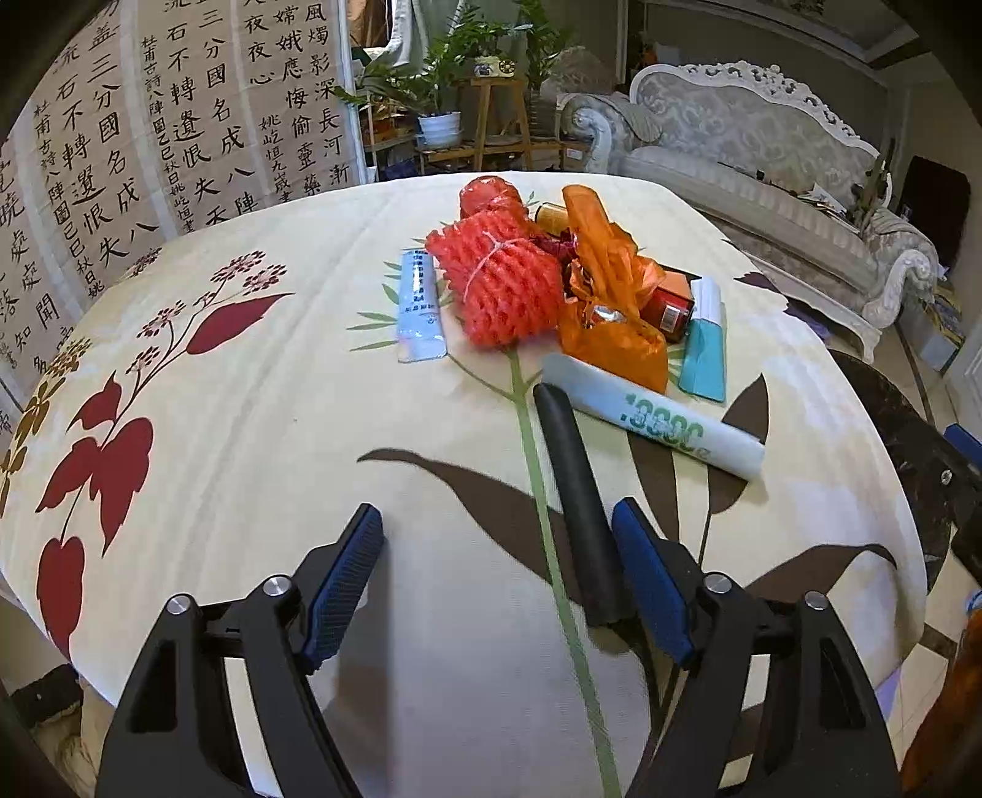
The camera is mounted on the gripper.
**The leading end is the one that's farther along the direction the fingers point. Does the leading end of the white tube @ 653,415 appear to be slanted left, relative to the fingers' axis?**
yes

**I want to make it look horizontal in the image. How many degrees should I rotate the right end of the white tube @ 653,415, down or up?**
turn it up by 25 degrees

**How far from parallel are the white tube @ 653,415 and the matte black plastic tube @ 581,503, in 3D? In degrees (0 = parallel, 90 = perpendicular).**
51 degrees

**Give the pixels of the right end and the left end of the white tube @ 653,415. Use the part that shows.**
762,468 and 540,365

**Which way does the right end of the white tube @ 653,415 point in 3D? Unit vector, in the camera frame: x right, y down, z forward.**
(0.85, 0.39, -0.35)

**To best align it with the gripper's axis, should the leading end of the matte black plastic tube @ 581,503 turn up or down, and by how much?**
turn it down by 35 degrees

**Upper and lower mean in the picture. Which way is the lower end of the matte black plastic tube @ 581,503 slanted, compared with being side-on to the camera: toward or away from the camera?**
toward

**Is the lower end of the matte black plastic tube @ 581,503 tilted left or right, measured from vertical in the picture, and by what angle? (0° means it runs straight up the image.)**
right by 15 degrees

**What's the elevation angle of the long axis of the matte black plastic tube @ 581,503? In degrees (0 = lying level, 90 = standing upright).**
0 degrees

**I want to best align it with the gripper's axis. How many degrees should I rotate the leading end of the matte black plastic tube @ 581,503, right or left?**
turn it right by 9 degrees

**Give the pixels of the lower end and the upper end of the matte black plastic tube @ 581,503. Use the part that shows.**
611,624 and 546,381

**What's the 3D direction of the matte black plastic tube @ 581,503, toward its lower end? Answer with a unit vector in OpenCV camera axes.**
(0.12, 0.74, -0.66)

